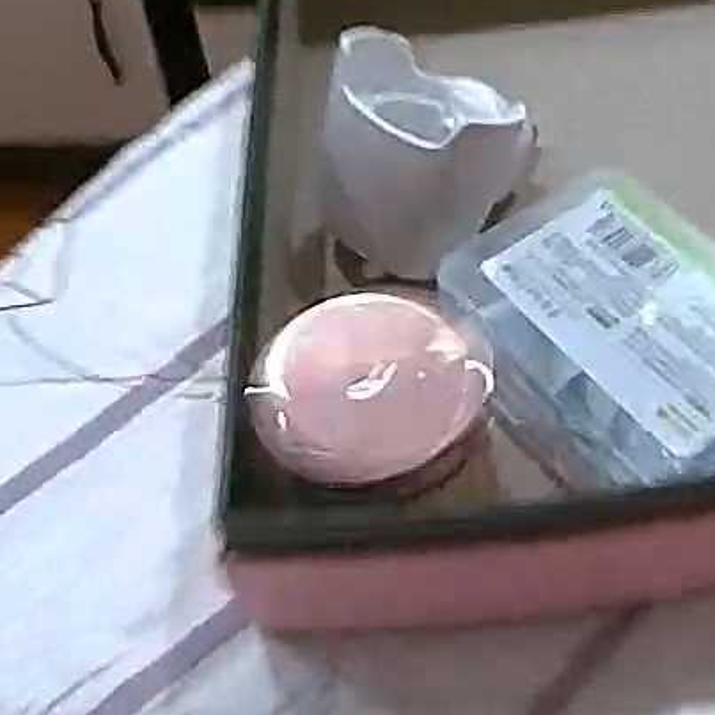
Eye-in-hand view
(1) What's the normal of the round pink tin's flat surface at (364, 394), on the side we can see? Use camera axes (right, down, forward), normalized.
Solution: (-0.11, -0.50, -0.86)
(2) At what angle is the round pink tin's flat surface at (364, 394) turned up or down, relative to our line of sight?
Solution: 28° up
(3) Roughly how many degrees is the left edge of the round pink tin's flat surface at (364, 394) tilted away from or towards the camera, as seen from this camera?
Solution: 7° away
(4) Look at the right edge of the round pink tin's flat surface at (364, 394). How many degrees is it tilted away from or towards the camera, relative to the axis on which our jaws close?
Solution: 6° towards
